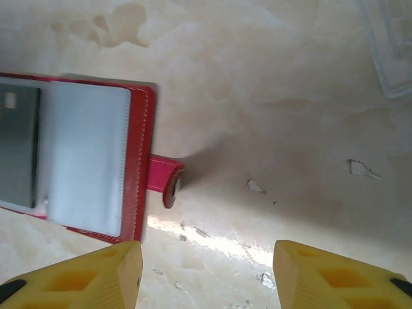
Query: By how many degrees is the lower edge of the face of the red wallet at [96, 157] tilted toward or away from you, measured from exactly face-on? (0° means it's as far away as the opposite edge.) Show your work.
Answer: Normal (right, down, forward): (-0.24, 0.07, -0.97)
Result: 6 deg away from me
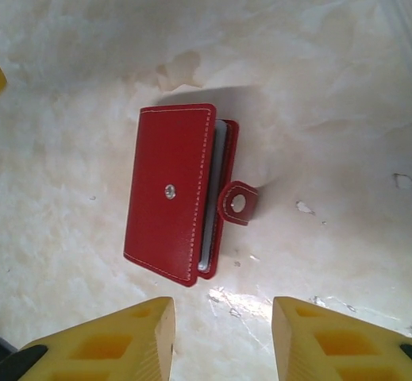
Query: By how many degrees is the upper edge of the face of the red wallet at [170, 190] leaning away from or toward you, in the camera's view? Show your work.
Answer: Normal (right, down, forward): (-0.66, -0.01, -0.75)
Result: 1 deg away from me
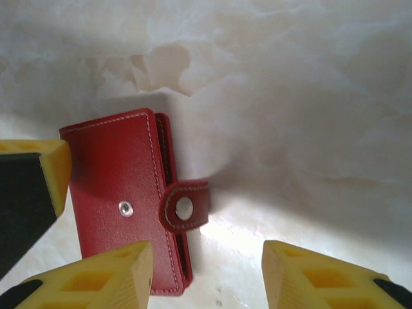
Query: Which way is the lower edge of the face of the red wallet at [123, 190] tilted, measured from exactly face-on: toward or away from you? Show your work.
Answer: Normal (right, down, forward): (-0.36, 0.13, -0.92)
Result: away from me
